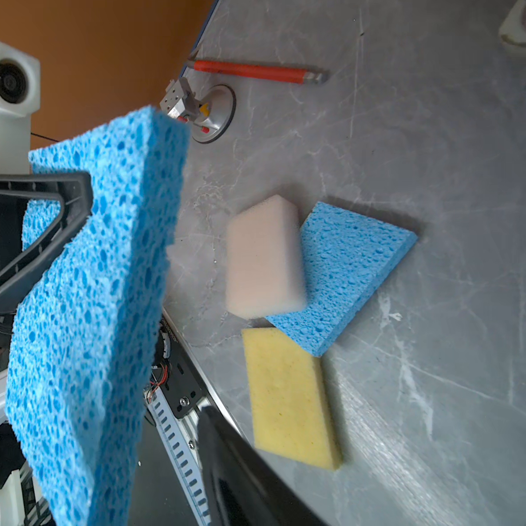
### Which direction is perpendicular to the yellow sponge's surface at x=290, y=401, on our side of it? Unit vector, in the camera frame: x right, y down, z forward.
[-0.49, -0.11, -0.87]

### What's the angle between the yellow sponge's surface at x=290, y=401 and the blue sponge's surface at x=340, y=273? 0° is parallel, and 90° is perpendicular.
9°

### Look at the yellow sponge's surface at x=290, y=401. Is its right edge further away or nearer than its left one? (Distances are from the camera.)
Nearer

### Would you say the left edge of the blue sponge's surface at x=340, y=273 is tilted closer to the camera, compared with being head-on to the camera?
Nope

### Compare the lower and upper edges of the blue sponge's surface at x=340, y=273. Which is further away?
Upper

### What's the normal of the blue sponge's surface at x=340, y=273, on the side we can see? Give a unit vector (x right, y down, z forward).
[-0.51, -0.27, -0.82]

